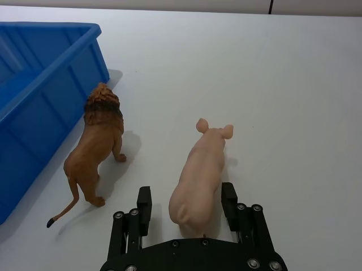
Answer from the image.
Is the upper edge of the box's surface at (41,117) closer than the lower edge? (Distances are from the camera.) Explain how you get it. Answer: Normal (right, down, forward): x=0.97, y=0.19, z=-0.14
Result: yes
